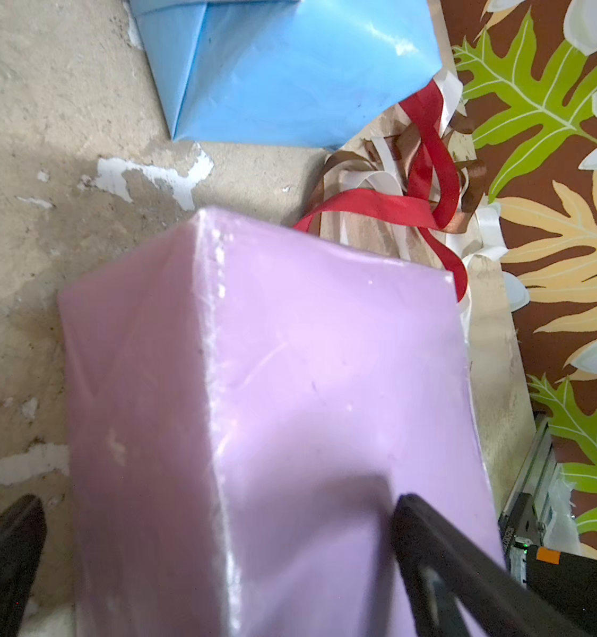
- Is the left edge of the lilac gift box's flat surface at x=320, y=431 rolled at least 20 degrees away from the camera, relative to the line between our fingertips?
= No
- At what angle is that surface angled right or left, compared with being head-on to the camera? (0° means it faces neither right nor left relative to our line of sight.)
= Right by 54 degrees
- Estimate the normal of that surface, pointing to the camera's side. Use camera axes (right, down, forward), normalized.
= x=0.77, y=-0.13, z=-0.63
